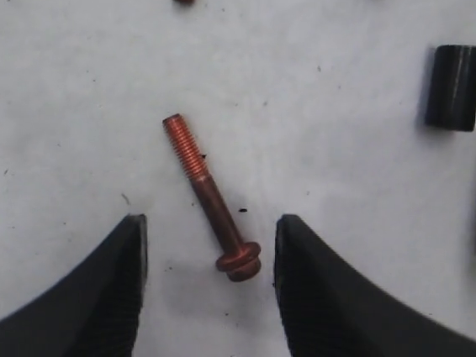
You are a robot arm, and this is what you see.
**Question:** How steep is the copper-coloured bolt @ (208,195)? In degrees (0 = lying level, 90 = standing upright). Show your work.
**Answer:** Ends: upper (171,116); lower (248,279)
Axis, lower to upper (right, down, forward): x=-0.42, y=-0.89, z=-0.18
Up: x=0.07, y=0.23, z=-0.97
Result: 3 degrees

